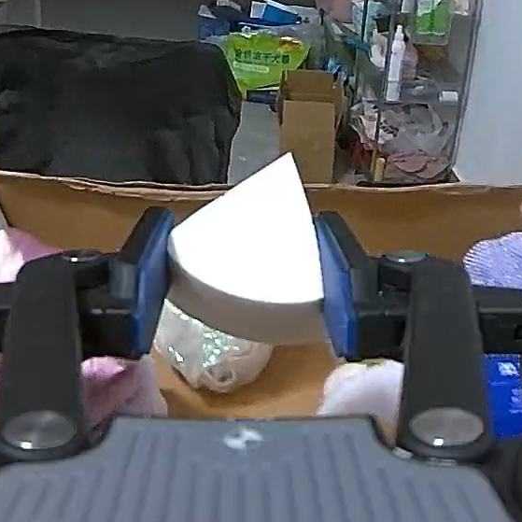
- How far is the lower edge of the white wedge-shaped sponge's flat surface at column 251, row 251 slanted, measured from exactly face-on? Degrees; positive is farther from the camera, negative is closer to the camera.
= -44
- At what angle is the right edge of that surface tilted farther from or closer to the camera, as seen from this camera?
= 1° closer
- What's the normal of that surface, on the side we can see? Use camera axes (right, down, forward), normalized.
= (0.00, -0.69, -0.73)
